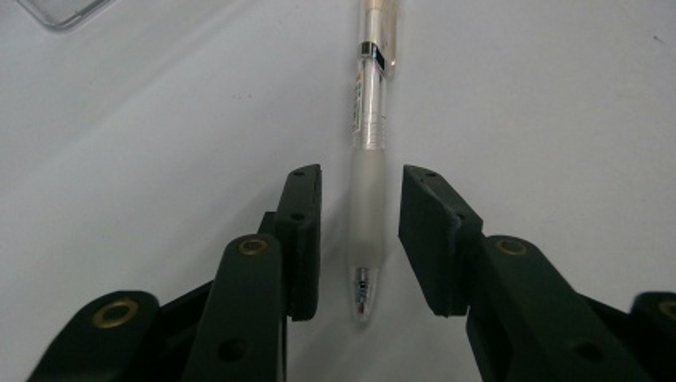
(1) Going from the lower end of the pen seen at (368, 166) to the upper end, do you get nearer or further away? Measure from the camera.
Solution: further away
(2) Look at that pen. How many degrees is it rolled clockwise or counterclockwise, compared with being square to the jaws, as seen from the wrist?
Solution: clockwise by 5°
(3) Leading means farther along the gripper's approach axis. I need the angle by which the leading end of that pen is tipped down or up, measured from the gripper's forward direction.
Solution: up by 59°
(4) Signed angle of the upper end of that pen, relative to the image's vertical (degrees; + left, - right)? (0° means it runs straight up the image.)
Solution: -3
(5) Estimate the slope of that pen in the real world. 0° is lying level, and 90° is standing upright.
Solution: 1°
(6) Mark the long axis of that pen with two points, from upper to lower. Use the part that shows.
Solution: (377, 0) and (360, 320)
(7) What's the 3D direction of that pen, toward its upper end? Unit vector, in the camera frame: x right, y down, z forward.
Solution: x=0.07, y=-0.97, z=0.24
